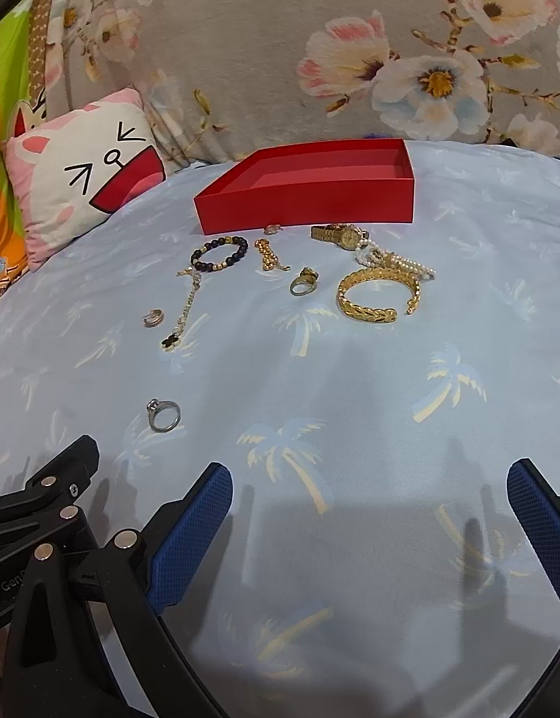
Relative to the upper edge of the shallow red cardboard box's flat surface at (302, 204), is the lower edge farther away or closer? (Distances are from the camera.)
Farther away
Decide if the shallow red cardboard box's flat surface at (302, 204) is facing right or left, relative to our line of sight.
Left
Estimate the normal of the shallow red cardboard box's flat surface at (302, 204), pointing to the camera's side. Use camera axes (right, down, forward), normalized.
(-0.21, 0.73, -0.65)
